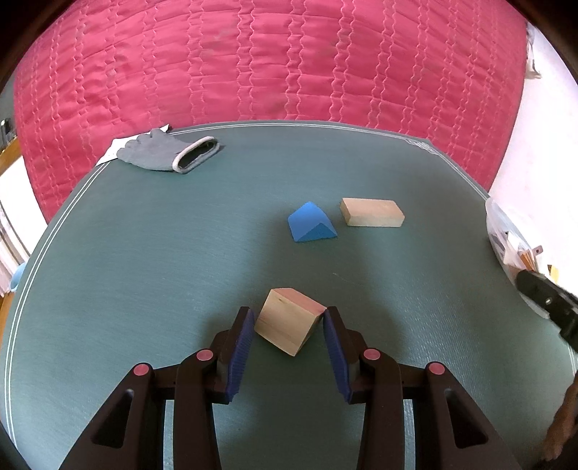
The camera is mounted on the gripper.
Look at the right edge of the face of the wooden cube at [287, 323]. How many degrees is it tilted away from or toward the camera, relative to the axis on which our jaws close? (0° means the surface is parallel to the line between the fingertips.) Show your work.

Normal (right, down, forward): [-0.37, -0.03, -0.93]
Line between the fingertips: [1.00, 0.01, 0.01]
Result: 22° toward the camera

